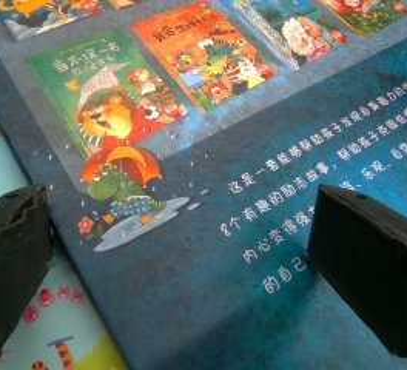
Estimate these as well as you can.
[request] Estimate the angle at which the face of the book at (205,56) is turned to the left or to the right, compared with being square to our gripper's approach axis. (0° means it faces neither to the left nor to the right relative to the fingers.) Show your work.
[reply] Normal (right, down, forward): (0.24, -0.44, -0.86)
Fingers: (-0.15, -0.31, 0.94)
Result: to the right by 8°
